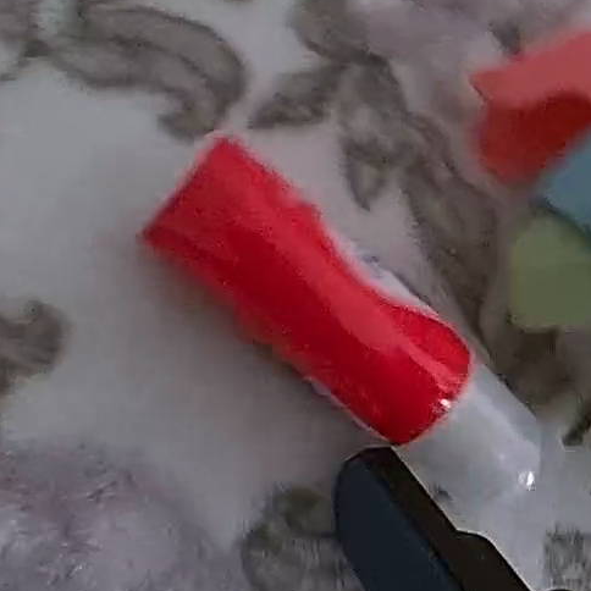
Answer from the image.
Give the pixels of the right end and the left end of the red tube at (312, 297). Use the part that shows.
(440, 419) and (179, 178)
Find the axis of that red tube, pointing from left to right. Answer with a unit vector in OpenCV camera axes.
x=0.74, y=0.66, z=0.15
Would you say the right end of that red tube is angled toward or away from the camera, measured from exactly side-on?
away from the camera
